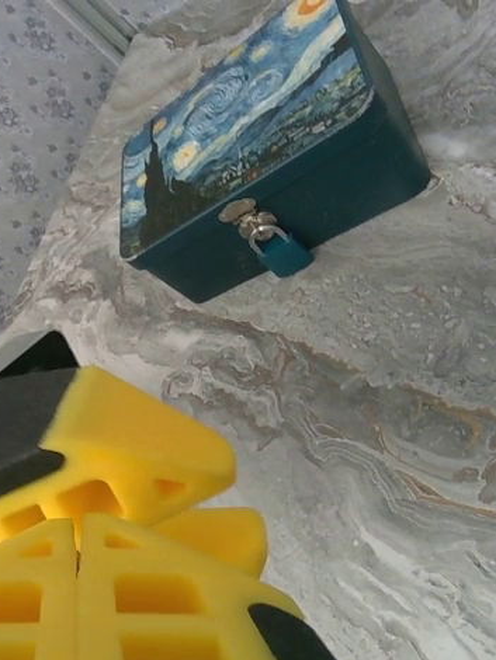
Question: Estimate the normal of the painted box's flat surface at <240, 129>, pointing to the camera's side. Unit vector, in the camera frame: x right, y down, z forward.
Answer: [-0.56, -0.37, -0.74]

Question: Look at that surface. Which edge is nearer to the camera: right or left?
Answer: the right edge

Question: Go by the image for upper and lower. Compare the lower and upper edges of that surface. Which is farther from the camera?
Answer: the upper edge

